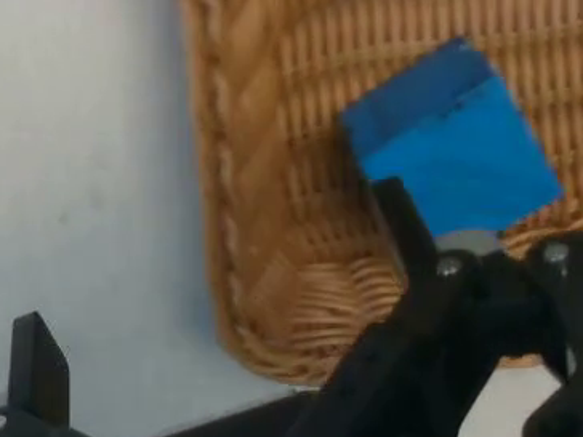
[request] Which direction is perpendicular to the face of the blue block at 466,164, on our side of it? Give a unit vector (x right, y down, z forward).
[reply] x=0.10, y=0.33, z=-0.94
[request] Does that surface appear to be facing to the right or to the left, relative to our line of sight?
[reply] Right.
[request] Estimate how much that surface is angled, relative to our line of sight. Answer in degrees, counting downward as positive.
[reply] 17
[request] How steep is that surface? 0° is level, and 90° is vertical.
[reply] 3°.
